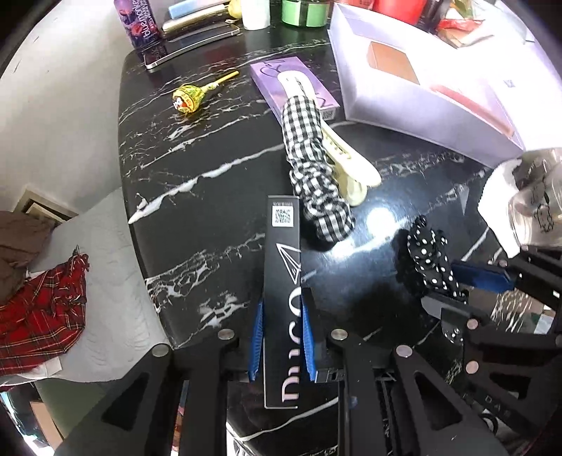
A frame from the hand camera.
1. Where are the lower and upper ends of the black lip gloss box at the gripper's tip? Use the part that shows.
(279,408) and (283,196)
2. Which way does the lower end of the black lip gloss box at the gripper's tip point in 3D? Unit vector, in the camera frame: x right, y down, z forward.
x=-0.02, y=0.96, z=-0.28
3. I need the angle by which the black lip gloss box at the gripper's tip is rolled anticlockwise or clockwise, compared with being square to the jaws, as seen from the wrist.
1 degree clockwise
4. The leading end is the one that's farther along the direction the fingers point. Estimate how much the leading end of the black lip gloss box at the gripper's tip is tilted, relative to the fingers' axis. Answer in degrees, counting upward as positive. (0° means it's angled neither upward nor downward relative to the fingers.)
61
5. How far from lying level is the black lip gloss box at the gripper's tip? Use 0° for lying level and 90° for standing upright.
1 degree
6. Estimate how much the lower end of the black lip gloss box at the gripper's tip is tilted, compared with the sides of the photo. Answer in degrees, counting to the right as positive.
-1
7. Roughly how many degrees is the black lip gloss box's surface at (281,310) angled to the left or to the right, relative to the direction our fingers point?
0 degrees
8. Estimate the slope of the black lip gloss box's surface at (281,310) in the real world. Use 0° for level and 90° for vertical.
1 degree
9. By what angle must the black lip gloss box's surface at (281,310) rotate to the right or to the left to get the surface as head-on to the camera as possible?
turn it 1 degree left
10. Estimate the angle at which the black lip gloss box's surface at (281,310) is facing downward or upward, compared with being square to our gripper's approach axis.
29 degrees up
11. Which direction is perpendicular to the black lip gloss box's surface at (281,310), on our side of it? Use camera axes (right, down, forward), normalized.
x=0.02, y=-0.29, z=-0.96
